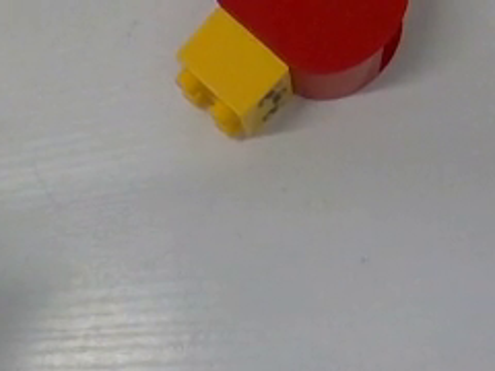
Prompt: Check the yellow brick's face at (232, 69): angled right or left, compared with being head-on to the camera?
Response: Left

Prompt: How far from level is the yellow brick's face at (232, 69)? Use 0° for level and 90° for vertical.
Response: 3°

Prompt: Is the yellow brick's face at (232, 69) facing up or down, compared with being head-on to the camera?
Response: Up

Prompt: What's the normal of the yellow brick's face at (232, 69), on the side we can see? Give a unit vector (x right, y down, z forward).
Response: [-0.12, -0.13, -0.98]

